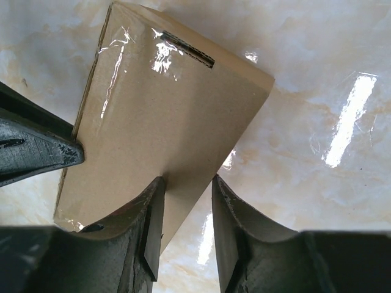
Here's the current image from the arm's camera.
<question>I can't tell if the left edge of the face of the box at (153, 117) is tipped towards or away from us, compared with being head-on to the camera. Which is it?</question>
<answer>Away</answer>
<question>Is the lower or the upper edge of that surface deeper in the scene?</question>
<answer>Lower</answer>
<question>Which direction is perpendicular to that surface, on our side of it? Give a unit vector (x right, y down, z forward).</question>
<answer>[-0.31, 0.34, -0.89]</answer>
